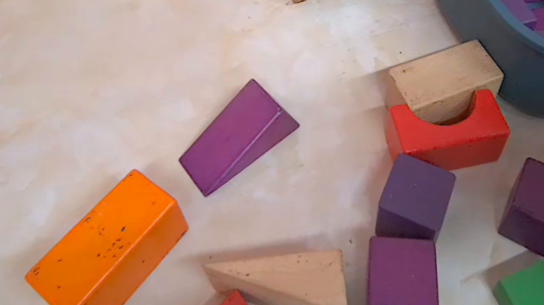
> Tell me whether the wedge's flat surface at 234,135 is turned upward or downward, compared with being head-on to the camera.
upward
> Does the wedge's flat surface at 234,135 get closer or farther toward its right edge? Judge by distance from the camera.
closer
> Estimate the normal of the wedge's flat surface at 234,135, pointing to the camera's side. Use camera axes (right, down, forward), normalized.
x=-0.37, y=-0.26, z=-0.89
